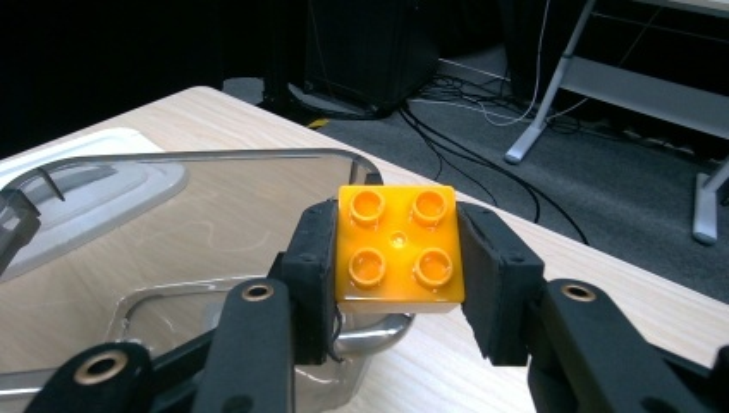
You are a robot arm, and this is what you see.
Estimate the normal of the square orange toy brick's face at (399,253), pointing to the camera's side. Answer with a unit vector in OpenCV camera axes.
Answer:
(0.01, -0.45, -0.89)
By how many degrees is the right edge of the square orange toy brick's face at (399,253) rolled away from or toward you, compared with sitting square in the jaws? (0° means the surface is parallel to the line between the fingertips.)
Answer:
0 degrees
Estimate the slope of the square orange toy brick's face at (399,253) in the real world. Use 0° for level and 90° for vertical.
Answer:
22 degrees
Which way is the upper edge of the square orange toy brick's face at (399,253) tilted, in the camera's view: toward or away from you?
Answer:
away
